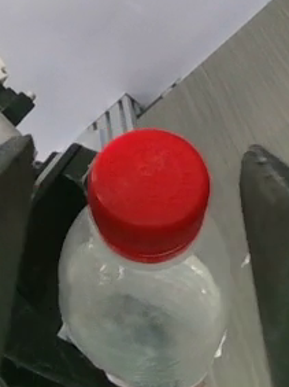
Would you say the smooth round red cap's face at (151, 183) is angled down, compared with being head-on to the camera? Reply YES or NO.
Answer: NO
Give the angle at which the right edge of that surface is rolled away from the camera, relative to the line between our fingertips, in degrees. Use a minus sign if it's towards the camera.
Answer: -2
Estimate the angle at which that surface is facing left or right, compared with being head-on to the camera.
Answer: Left by 2 degrees.
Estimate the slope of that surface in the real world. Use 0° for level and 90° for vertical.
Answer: 44 degrees.
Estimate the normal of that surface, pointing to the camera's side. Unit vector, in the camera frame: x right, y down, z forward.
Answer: x=-0.03, y=-0.42, z=-0.91
